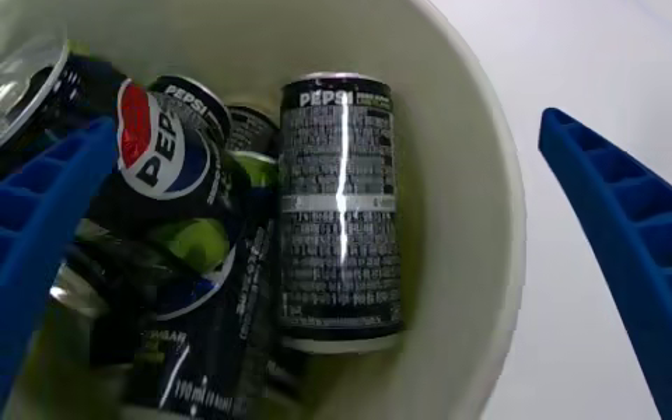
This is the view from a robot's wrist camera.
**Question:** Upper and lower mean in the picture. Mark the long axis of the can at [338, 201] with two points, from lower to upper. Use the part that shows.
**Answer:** [345, 352] and [332, 72]

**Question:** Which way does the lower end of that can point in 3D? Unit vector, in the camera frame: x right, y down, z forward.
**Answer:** x=0.05, y=0.99, z=-0.10

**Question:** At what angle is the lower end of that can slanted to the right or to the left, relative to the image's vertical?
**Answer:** Right by 3°

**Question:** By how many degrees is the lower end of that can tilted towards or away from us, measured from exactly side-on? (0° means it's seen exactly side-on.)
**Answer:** Towards by 7°

